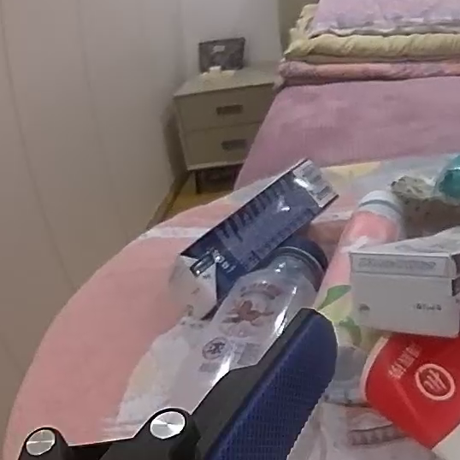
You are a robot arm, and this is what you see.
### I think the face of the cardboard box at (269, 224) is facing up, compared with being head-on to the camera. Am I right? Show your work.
Normal (right, down, forward): [0.24, -0.33, -0.91]
Result: yes

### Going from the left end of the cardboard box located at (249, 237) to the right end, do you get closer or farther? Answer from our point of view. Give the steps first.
Ends: right (324, 176); left (177, 299)
Axis, left to right (right, down, forward): [0.73, -0.55, 0.42]
Result: farther

